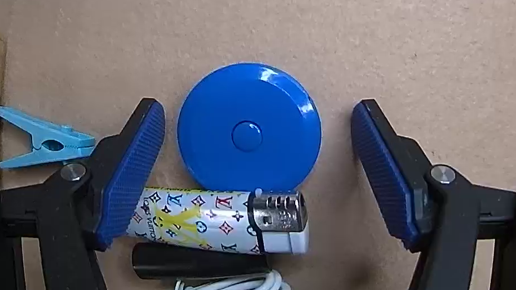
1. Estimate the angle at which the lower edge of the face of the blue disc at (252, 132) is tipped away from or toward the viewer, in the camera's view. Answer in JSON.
{"direction": "away", "degrees": 6}
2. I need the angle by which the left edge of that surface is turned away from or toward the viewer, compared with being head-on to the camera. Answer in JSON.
{"direction": "away", "degrees": 6}
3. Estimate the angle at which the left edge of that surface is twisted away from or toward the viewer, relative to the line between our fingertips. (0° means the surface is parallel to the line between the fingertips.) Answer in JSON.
{"direction": "away", "degrees": 6}
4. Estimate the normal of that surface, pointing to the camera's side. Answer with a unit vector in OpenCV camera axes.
(-0.10, 0.14, -0.98)
